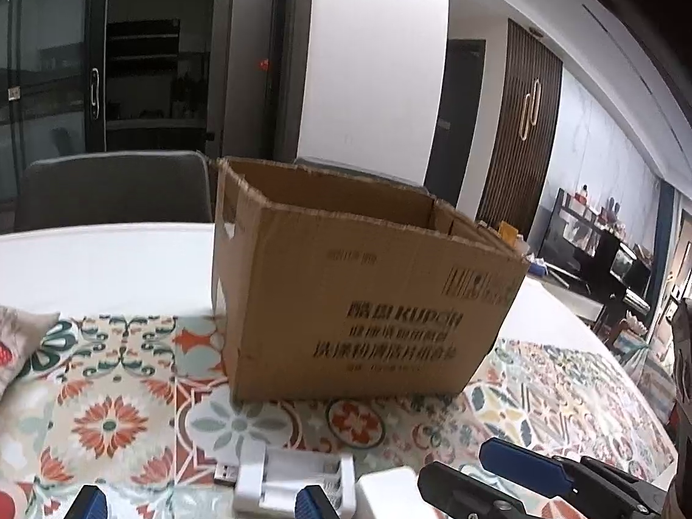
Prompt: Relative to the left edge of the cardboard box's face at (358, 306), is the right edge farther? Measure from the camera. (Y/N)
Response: Y

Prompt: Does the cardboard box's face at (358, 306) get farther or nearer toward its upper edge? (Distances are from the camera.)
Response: nearer

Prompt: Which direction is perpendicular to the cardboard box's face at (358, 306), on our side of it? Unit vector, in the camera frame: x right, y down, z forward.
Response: (0.37, 0.45, -0.81)

